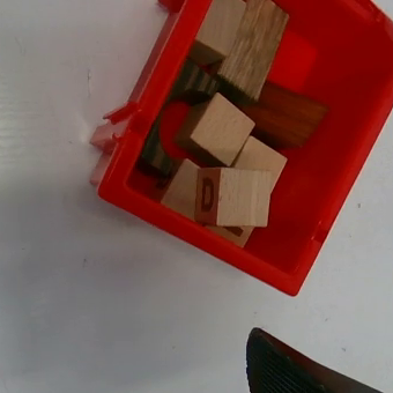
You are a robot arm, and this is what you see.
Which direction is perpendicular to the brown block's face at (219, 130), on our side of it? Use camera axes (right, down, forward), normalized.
(0.41, 0.04, -0.91)
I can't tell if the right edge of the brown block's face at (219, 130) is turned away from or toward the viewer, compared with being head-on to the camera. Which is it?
Away.
